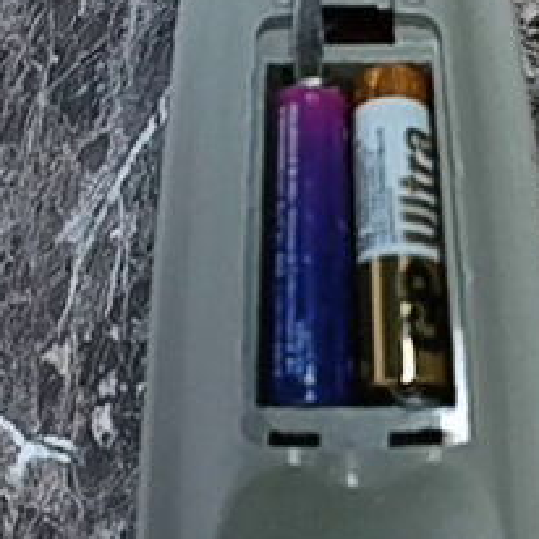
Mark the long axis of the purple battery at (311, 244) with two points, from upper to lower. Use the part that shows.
(311, 84) and (311, 404)

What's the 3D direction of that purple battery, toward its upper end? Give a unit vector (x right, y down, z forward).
[0.02, -0.92, 0.40]

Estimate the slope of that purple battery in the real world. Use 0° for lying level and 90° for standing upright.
8 deg

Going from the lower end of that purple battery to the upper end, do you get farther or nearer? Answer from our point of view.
farther

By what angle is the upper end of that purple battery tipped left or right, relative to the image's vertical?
0 deg

